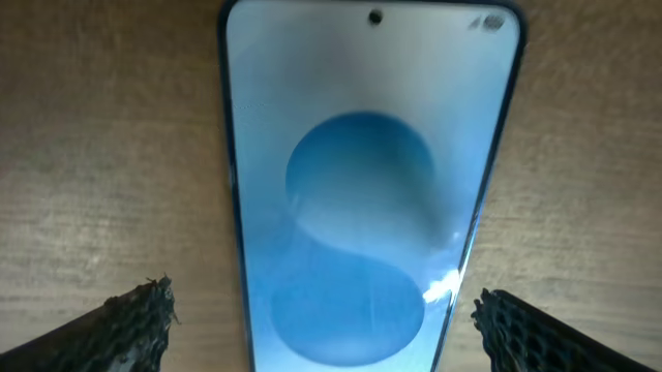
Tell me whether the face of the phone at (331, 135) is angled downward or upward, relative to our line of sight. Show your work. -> Normal (right, down, forward): x=0.02, y=0.39, z=-0.92
Result: Downward
